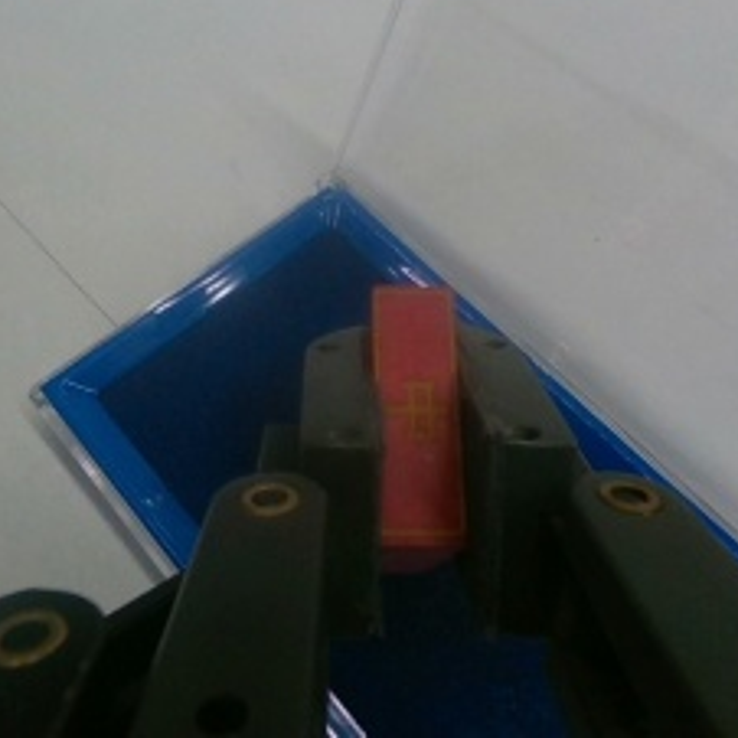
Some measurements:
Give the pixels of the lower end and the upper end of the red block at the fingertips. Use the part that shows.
(431,569) and (414,286)
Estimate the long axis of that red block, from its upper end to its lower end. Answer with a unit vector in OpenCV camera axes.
x=0.03, y=0.94, z=-0.34
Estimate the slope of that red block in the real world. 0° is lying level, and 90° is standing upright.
6°
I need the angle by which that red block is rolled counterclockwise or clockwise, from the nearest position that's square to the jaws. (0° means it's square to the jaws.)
CCW by 1°
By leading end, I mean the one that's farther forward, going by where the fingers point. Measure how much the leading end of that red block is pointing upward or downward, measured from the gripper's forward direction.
Up by 51°
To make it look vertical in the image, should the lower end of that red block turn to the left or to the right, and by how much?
Turn it left by 3°
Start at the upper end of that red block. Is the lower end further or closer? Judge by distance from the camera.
Closer
